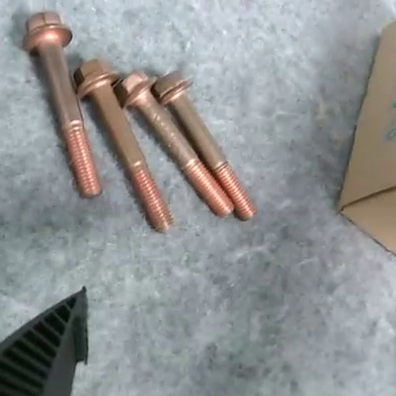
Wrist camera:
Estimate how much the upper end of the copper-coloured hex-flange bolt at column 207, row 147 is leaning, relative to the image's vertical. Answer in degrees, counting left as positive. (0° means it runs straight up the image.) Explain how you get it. Ends: upper column 162, row 76; lower column 252, row 216
Result: 33
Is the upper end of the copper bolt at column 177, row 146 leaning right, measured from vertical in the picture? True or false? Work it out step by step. Ends: upper column 125, row 76; lower column 228, row 214
Result: False.
